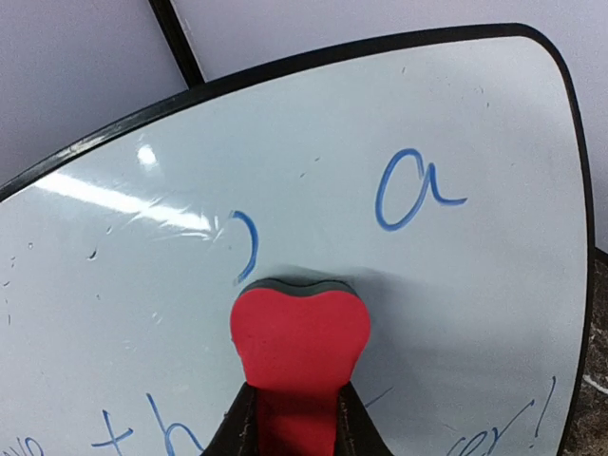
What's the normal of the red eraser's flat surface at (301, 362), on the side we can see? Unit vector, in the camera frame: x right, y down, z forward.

(0.02, -0.02, -1.00)

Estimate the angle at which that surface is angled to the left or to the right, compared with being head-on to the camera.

1 degree to the right

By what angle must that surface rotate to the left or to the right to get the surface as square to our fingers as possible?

0 degrees

